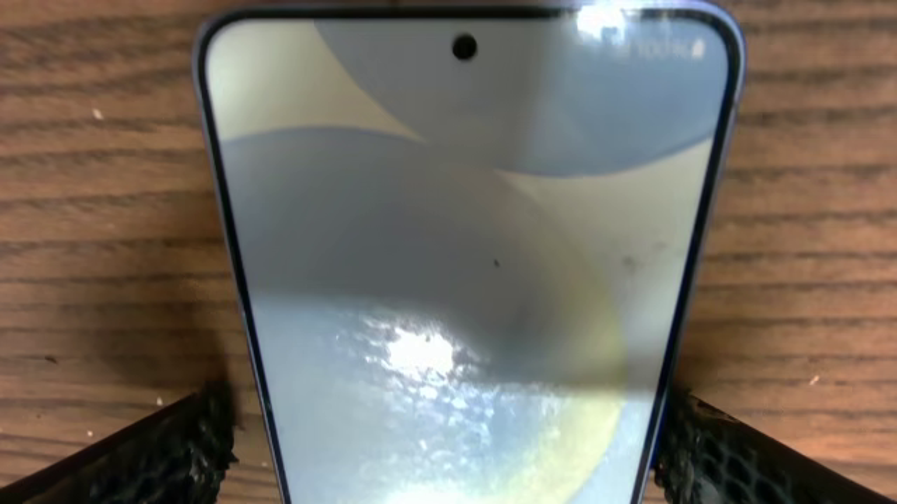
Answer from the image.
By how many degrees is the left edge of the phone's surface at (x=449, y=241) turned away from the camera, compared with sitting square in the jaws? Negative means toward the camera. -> 0
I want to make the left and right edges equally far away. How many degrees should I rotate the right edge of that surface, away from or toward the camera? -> 0°
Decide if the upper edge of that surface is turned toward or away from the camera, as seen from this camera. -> Toward
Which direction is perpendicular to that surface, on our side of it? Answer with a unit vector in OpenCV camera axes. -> x=-0.01, y=0.39, z=-0.92
